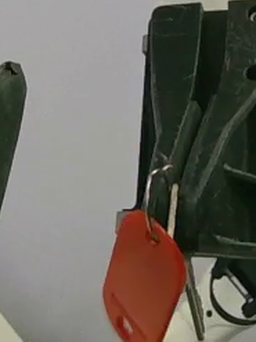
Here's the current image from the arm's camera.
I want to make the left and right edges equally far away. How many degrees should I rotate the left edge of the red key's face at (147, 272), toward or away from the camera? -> Turn it 29 deg toward the camera.
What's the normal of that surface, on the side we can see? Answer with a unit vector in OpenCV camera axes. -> [-0.51, -0.20, -0.84]
